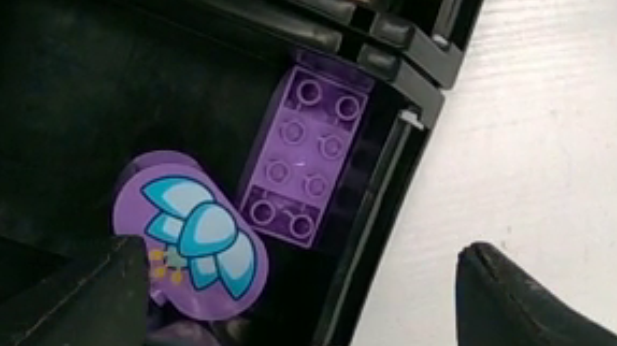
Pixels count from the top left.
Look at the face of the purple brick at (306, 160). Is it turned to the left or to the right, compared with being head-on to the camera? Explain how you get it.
Normal (right, down, forward): x=0.22, y=0.09, z=-0.97
Result: Right
